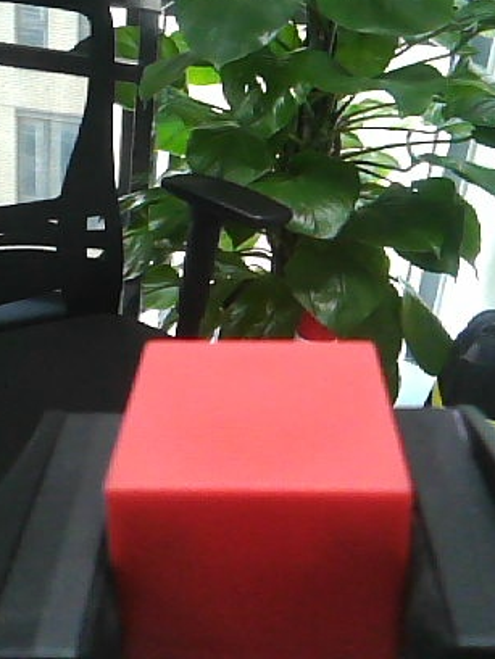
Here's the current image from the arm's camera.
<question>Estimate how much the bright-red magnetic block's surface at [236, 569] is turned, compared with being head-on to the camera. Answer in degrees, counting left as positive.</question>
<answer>0</answer>
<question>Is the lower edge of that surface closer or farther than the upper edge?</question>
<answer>Farther</answer>
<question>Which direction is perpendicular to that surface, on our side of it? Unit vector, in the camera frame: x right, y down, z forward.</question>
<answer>(0.01, 0.49, -0.87)</answer>
